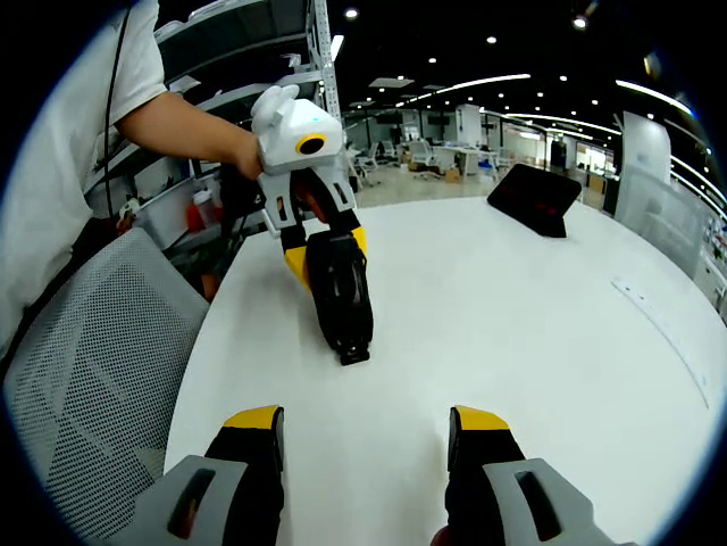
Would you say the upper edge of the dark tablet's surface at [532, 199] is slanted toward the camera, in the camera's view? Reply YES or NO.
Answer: NO
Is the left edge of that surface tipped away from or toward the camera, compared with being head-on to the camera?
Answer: Away
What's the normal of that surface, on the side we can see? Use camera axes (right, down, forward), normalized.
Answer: [-0.79, -0.48, -0.38]
